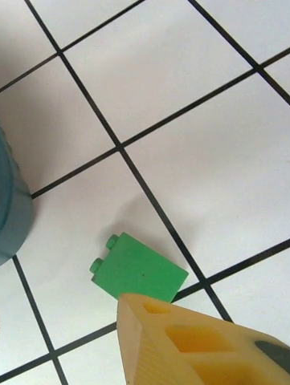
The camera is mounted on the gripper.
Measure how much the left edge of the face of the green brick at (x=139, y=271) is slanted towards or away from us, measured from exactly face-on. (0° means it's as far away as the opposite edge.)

Away by 3°

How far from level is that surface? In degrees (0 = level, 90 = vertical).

0°

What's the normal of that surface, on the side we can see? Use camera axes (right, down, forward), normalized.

[-0.03, -0.27, -0.96]

